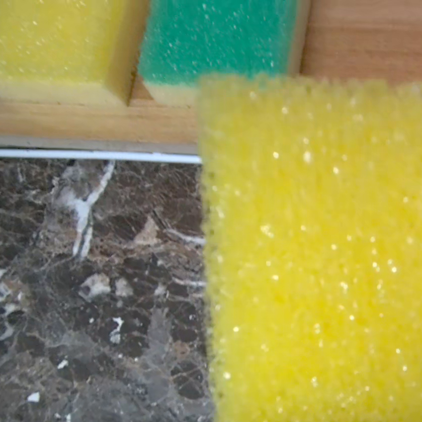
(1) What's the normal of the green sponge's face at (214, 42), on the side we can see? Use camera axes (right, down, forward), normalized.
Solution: x=-0.45, y=-0.36, z=-0.82
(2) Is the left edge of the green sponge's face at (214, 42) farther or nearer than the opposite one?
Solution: Farther
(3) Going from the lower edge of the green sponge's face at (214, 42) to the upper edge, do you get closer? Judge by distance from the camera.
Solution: No
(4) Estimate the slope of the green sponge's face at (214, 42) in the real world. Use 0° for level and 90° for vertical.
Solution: 2°
